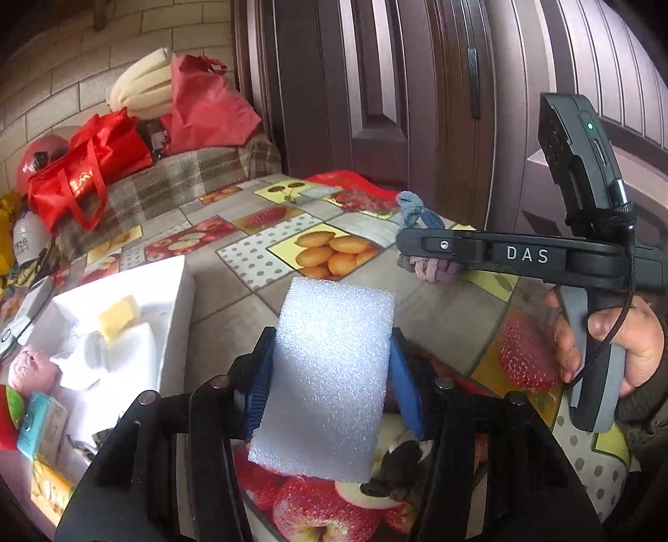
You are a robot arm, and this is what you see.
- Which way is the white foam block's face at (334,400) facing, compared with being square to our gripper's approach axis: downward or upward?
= up
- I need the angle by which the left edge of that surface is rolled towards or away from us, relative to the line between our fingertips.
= 3 degrees towards
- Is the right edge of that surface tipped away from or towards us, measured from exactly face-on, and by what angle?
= 4 degrees away
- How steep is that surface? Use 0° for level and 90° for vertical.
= 30 degrees
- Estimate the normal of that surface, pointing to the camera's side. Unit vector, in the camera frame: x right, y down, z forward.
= (0.07, -0.43, -0.90)
